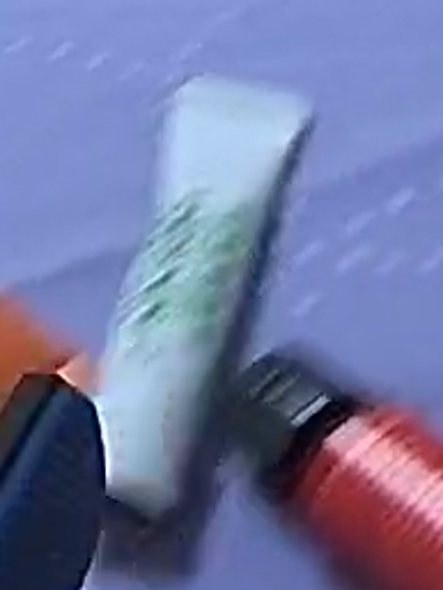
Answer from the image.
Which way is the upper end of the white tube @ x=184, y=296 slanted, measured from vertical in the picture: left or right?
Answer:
right
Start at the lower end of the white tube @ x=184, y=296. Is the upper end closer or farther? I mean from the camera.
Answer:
farther
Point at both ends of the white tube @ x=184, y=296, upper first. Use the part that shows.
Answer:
x=239, y=80 and x=134, y=512
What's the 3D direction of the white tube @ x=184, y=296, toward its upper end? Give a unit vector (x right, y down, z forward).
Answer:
(0.16, -0.70, 0.69)
